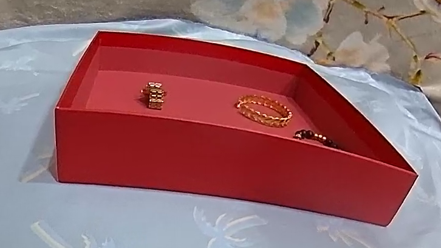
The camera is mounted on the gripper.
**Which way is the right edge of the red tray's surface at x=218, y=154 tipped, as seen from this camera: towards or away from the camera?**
Away from the camera

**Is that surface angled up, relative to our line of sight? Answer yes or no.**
No

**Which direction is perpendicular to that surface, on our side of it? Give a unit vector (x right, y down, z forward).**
[0.16, 0.42, -0.89]

